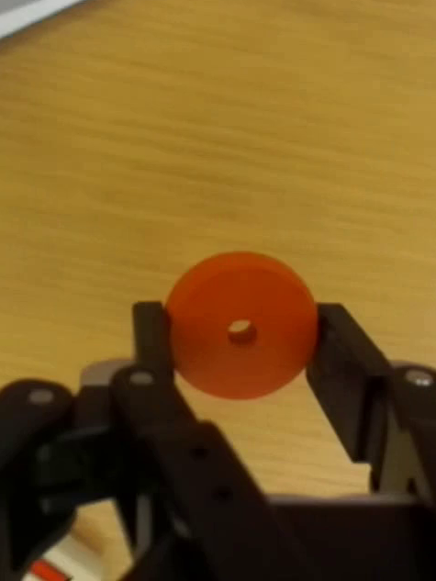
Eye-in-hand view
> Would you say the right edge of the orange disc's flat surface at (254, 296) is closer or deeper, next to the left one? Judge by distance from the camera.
Deeper.
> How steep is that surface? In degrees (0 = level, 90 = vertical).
4 degrees.
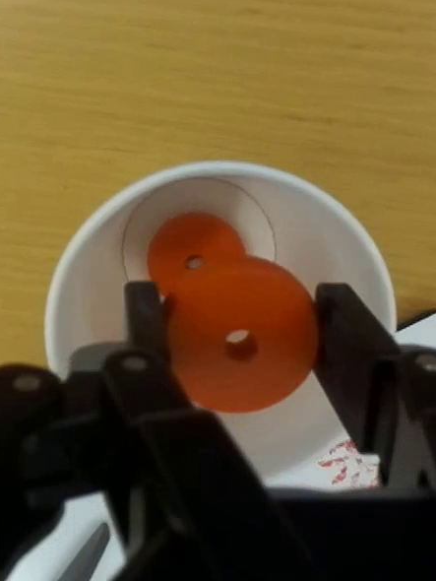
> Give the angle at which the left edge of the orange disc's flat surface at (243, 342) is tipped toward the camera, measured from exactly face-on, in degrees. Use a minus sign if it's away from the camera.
6
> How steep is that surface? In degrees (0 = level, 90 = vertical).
6 degrees.
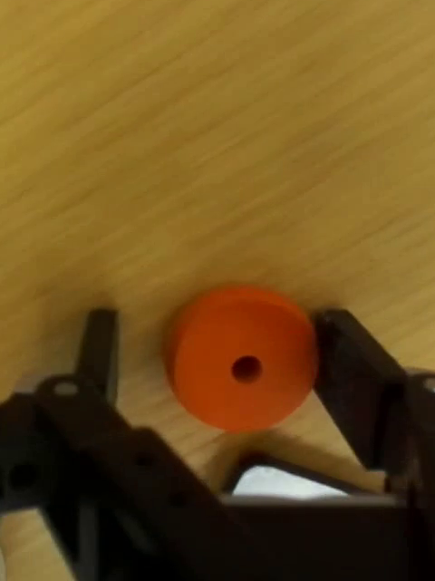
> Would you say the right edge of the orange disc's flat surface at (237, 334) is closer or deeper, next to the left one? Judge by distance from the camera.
Deeper.
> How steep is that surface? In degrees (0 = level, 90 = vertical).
3 degrees.
